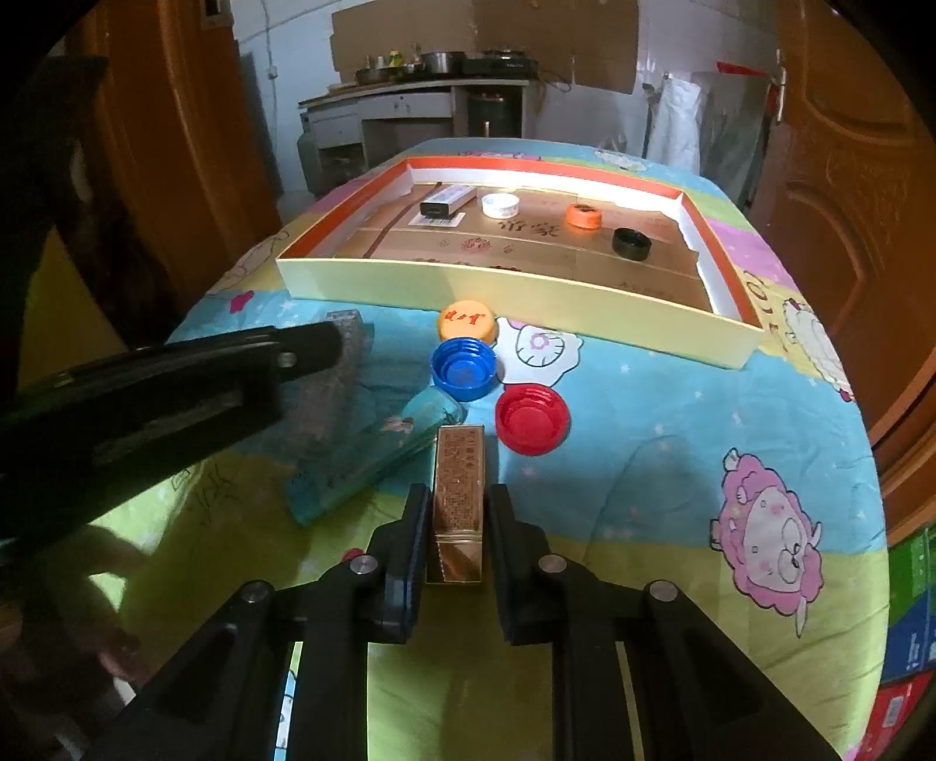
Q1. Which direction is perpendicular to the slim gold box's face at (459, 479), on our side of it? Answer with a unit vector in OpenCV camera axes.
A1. x=-0.06, y=-0.66, z=-0.75

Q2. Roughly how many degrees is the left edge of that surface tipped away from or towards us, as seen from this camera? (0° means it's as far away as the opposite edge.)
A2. away by 5°

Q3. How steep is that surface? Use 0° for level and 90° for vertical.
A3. 2°

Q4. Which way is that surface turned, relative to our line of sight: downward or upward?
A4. up

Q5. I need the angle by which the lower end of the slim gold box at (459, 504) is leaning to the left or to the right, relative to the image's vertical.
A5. left by 3°

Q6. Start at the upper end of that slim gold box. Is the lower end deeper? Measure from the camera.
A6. no

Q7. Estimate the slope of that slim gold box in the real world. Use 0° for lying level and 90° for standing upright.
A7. 1°

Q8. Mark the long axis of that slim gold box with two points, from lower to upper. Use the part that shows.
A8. (455, 584) and (463, 424)

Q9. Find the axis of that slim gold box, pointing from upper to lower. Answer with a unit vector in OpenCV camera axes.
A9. x=-0.03, y=0.79, z=-0.62

